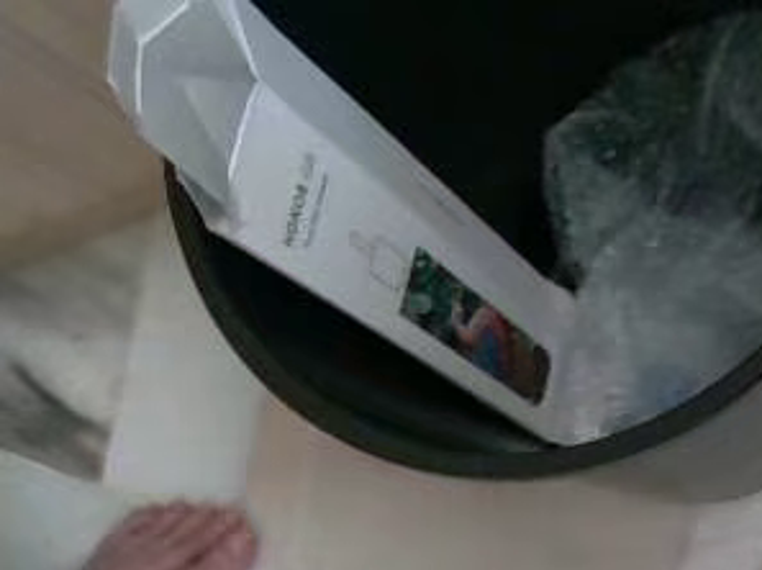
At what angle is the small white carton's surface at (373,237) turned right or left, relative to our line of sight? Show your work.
Normal (right, down, forward): [0.77, -0.07, -0.64]
Result: 50 degrees right
